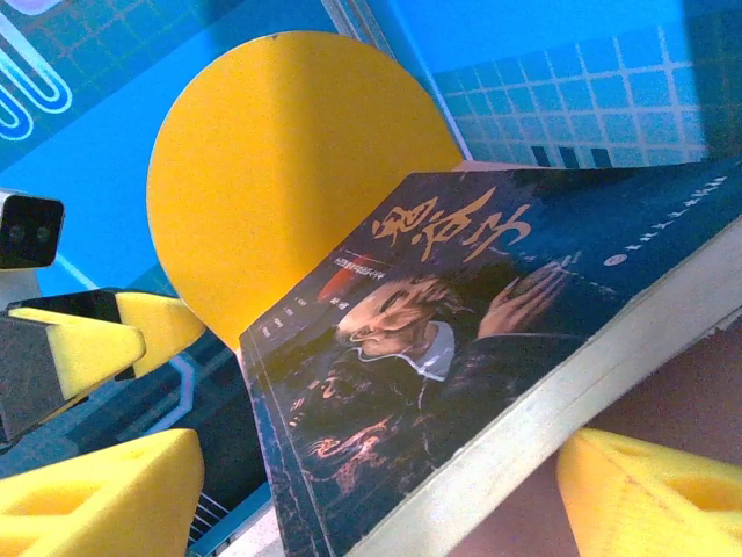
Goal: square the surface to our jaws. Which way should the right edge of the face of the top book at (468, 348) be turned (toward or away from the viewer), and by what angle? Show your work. Normal (right, down, forward): (-0.56, -0.76, -0.34)
Line between the fingertips: (1.00, -0.01, -0.01)
Result: turn it 33 degrees away from the viewer
